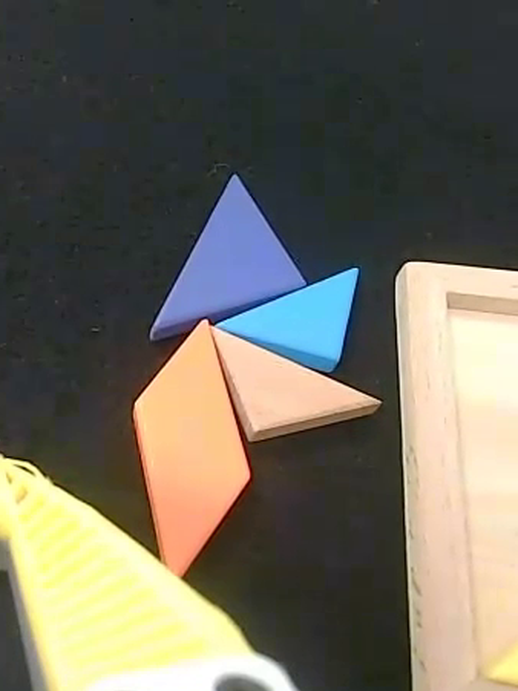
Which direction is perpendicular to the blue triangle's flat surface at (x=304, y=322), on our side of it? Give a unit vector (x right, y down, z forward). (0.20, -0.52, -0.83)
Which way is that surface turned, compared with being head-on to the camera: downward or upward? Up
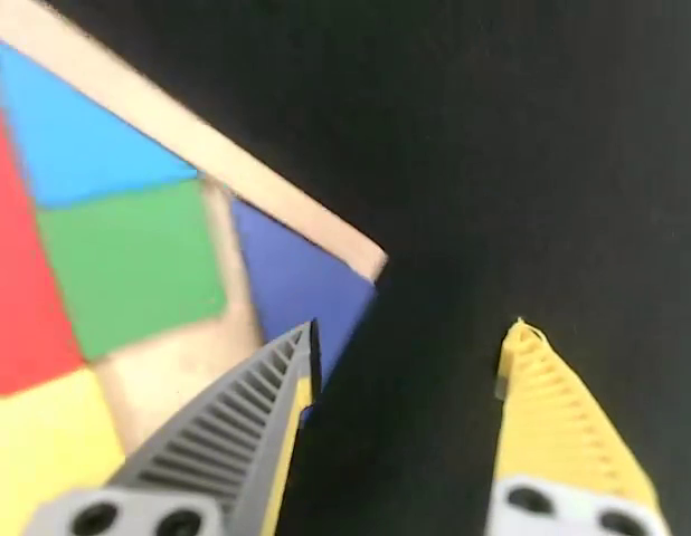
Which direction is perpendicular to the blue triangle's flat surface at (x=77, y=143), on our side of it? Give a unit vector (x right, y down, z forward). (0.55, 0.15, -0.82)
